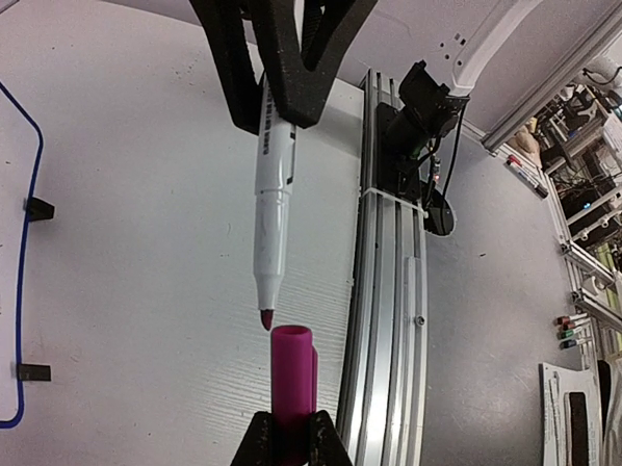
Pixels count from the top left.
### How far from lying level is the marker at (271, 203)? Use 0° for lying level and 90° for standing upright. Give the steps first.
Ends: upper (277, 75); lower (268, 330)
Axis, lower to upper (right, down, forward): x=0.02, y=-0.99, z=0.13
Up: x=0.38, y=-0.48, z=-0.79
Result: 22°

